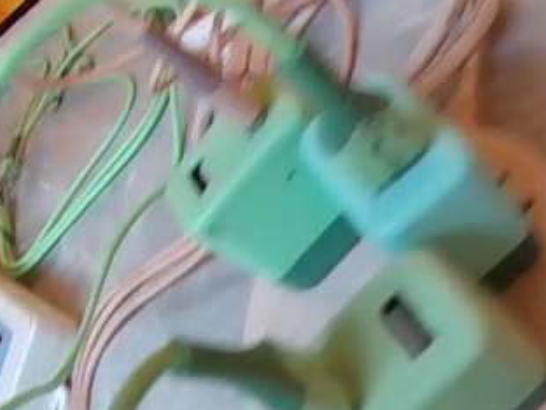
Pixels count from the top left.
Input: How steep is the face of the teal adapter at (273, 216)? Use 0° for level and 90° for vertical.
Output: 77 degrees.
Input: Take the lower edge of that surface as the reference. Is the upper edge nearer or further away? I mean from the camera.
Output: Nearer.
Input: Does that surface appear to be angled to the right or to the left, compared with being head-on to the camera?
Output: Right.
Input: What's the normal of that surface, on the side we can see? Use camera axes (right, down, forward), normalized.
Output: [0.12, 0.59, -0.80]
